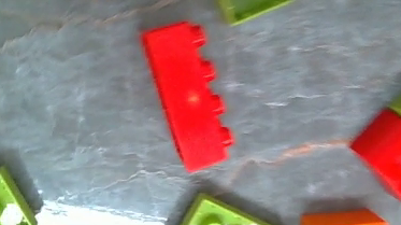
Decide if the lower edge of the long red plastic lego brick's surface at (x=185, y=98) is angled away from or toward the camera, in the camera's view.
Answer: Away.
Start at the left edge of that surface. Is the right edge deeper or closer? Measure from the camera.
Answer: Deeper.
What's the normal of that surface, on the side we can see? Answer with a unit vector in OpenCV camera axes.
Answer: [0.19, 0.22, -0.96]
